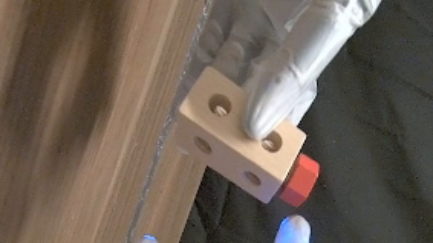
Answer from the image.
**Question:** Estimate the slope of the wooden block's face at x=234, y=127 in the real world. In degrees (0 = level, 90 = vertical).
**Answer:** 81°

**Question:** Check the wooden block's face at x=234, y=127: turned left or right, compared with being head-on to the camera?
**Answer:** right

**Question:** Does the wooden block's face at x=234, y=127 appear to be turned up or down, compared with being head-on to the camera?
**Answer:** up

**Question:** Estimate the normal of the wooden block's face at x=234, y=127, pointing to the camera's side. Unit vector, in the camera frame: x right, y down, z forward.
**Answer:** [0.12, -0.50, -0.86]

